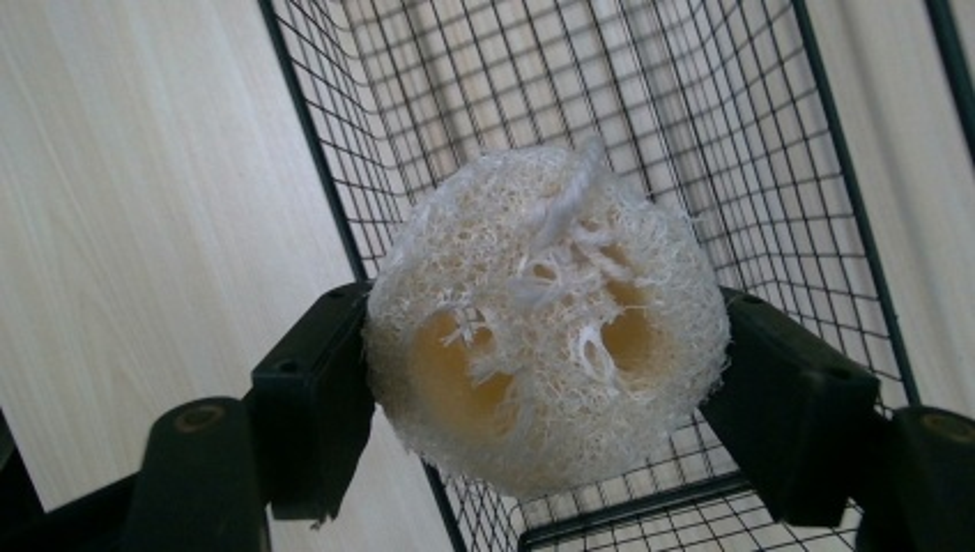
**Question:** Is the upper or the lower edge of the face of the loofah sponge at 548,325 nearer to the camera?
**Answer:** The upper edge.

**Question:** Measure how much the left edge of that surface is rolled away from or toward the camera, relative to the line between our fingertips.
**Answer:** Away from the camera by 4 degrees.

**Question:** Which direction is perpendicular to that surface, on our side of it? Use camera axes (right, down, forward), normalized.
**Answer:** (-0.06, 0.26, -0.96)

